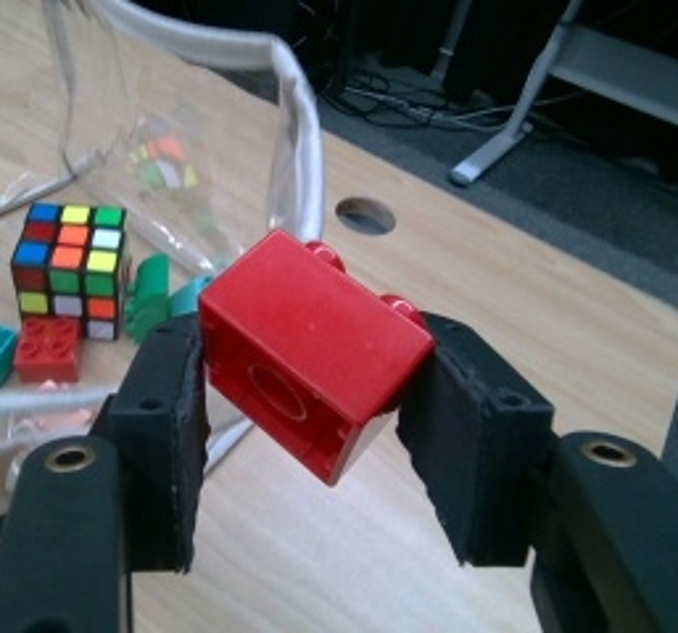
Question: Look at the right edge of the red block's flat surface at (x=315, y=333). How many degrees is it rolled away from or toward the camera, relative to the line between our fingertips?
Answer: 1° toward the camera

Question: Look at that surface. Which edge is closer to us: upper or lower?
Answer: the lower edge

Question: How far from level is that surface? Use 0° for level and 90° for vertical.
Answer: 15°

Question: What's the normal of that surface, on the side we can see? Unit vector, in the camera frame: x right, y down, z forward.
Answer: (0.11, -0.49, -0.87)

